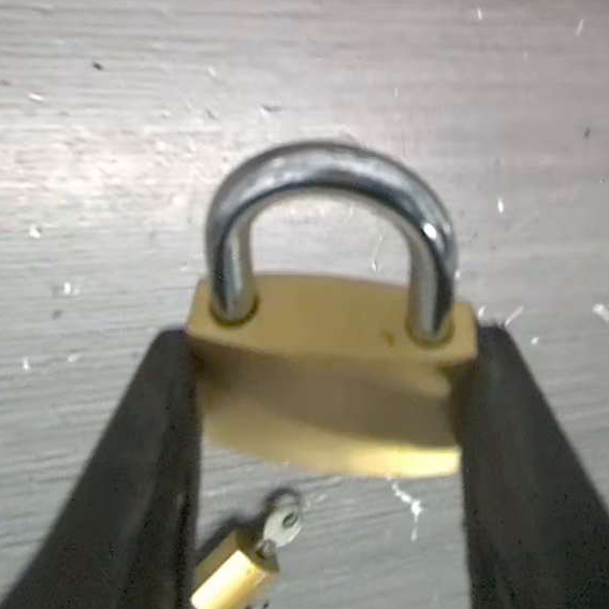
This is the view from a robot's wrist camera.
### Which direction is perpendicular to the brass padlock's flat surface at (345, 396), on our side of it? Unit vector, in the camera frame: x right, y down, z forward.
(-0.09, 0.62, -0.78)

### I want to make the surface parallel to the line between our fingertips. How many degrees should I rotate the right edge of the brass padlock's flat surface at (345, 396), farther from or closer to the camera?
turn it 4 degrees farther from the camera

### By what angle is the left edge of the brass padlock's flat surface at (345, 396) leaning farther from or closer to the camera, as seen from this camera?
3 degrees farther from the camera

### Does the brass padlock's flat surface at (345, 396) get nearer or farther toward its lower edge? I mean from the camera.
farther

